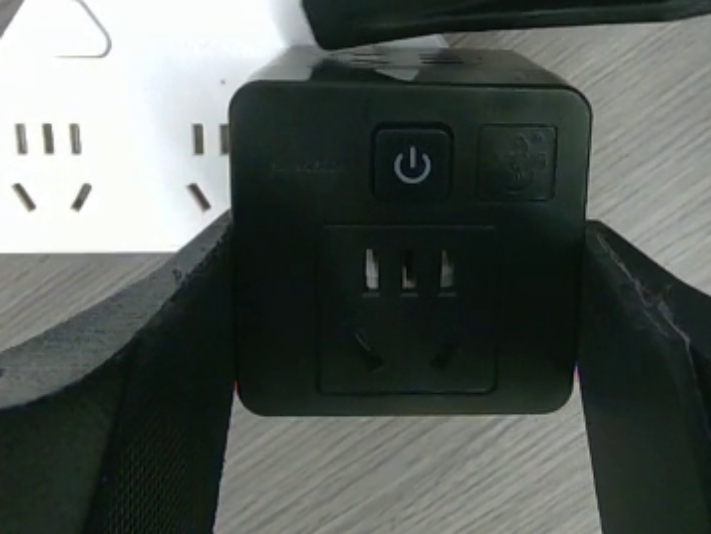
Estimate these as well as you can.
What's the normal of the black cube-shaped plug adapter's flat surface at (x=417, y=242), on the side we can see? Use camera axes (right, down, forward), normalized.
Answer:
x=-0.10, y=0.33, z=-0.94
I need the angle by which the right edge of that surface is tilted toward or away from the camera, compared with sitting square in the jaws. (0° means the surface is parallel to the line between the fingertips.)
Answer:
1° toward
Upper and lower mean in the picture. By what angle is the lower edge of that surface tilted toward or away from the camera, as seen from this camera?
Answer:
18° away
